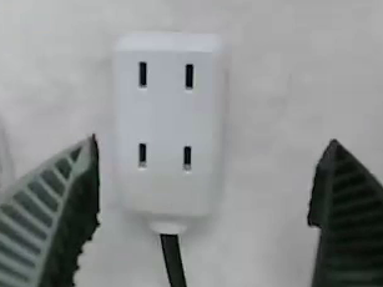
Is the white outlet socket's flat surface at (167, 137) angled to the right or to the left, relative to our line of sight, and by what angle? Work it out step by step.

Normal (right, down, forward): (-0.01, 0.41, -0.91)
Result: 3 degrees left

